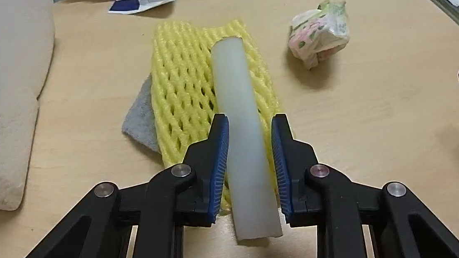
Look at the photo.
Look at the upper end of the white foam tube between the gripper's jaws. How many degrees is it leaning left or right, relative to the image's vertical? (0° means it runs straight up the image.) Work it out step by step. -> Ends: upper <227, 37>; lower <260, 239>
Result: 9 deg left
